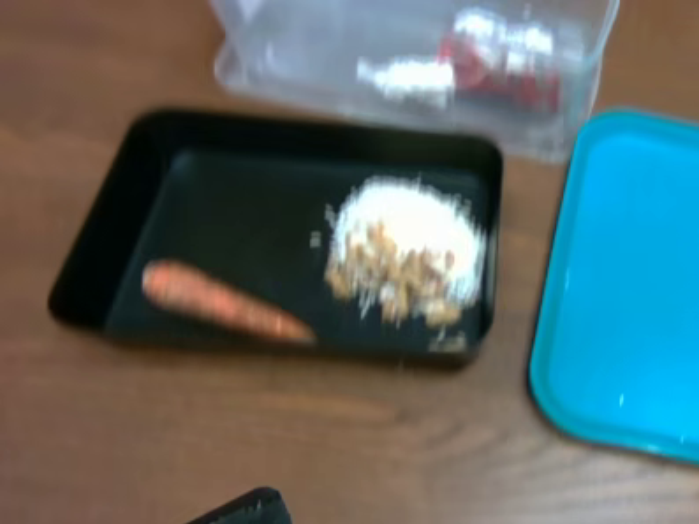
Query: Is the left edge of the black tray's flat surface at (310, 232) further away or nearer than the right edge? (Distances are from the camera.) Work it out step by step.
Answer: Normal (right, down, forward): (-0.18, -0.54, -0.82)
Result: Further away
